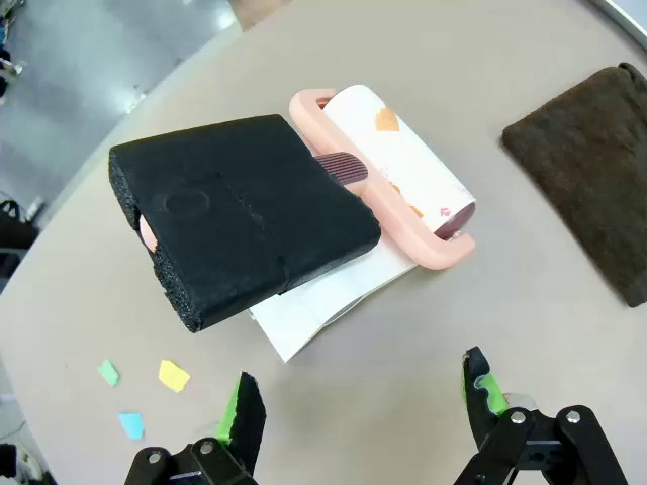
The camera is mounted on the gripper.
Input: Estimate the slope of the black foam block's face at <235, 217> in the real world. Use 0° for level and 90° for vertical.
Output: 40 degrees.
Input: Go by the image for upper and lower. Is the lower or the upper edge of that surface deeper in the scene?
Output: Upper.
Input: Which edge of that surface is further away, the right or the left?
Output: Right.
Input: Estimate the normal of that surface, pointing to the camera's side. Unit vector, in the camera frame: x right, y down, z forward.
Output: x=0.36, y=-0.54, z=-0.76
